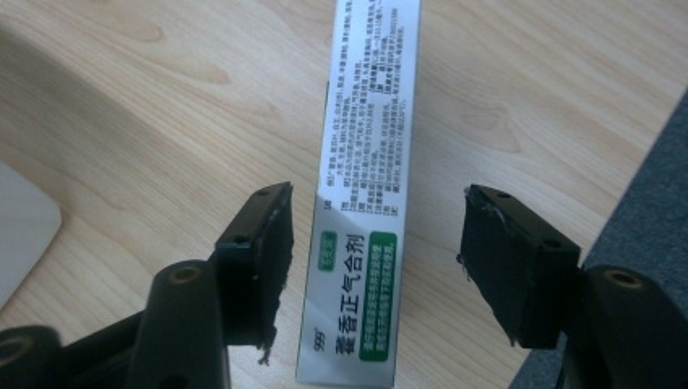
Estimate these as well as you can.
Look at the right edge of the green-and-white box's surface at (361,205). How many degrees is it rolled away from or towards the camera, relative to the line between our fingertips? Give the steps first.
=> Normal (right, down, forward): x=0.01, y=-0.13, z=-0.99
Line between the fingertips: x=1.00, y=0.01, z=0.01
Result: 0°.
